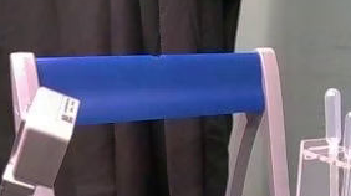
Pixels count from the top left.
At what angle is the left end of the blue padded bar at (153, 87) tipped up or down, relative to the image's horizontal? 3 degrees down
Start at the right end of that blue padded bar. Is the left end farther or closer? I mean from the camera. Closer
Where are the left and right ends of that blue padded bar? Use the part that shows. (39, 92) and (264, 82)
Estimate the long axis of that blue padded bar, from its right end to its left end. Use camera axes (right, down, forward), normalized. (-0.90, 0.05, -0.43)
